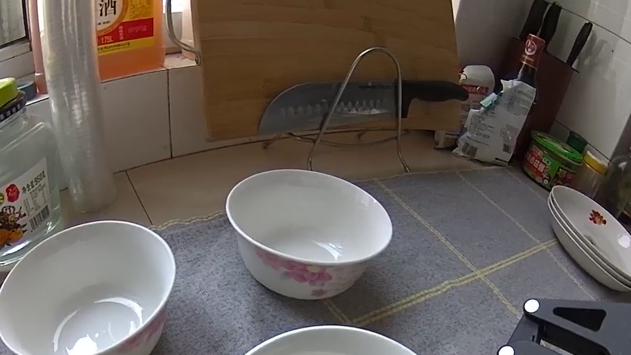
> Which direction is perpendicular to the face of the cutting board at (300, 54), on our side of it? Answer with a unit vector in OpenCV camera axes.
(0.56, 0.10, -0.82)
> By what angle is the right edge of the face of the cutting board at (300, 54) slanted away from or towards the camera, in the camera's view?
33 degrees away.
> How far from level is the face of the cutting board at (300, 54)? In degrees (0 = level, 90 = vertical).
67 degrees.
